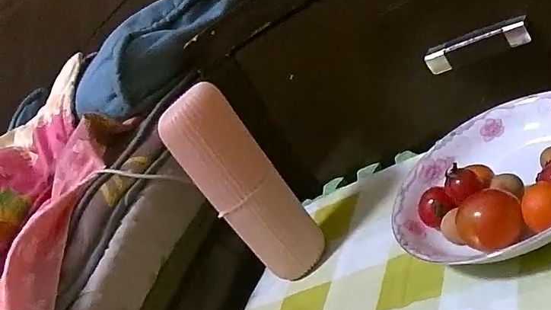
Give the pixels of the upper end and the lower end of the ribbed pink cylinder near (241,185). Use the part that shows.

(178,98) and (309,270)

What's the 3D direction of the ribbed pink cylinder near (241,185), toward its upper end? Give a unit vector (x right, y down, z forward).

(-0.58, -0.76, -0.29)

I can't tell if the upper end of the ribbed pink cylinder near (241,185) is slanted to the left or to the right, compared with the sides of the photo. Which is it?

Left.

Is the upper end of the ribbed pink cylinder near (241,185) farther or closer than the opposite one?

Closer.

